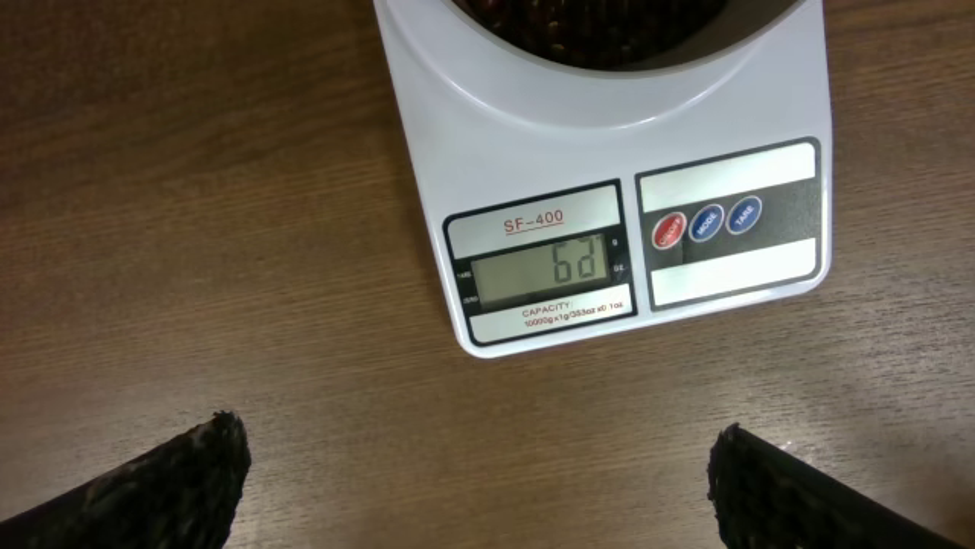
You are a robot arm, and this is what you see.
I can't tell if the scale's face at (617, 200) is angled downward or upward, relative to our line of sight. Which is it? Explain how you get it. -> Normal (right, down, forward): [0.01, 0.30, -0.95]
Result: Down.
